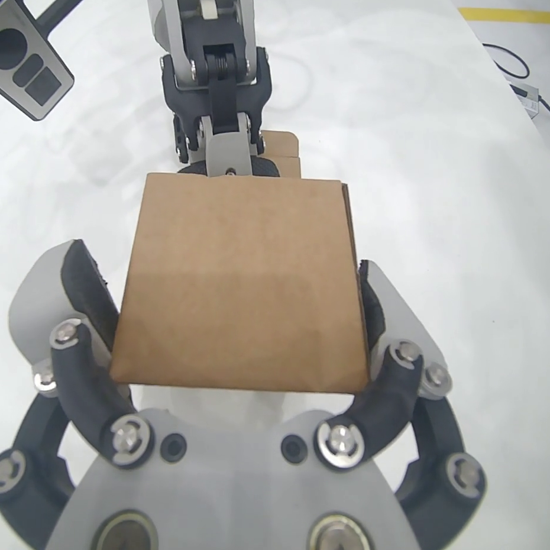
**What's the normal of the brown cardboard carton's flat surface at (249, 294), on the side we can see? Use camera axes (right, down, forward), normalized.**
[0.09, -0.33, -0.94]

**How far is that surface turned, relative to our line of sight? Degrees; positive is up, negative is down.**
15

